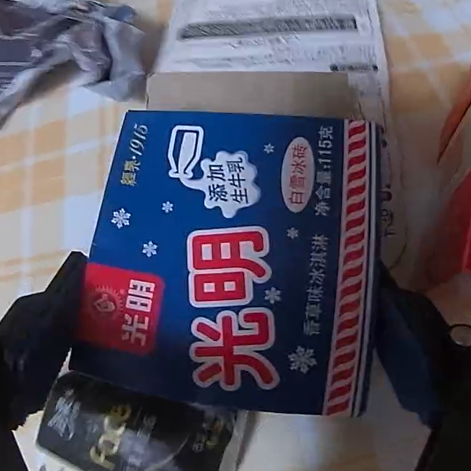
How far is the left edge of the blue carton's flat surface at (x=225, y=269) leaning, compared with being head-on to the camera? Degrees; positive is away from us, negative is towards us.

6

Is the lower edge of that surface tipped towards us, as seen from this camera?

yes

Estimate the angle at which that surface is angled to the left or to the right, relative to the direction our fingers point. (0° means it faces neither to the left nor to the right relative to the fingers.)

left by 9 degrees

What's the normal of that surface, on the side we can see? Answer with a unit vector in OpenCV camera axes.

[-0.08, -0.23, -0.97]

